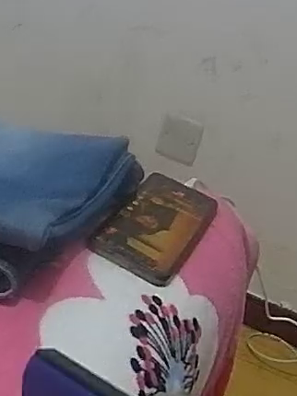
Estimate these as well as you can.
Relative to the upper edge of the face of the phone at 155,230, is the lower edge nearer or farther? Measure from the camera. nearer
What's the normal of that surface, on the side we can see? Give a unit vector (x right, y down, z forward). x=0.33, y=-0.80, z=-0.49
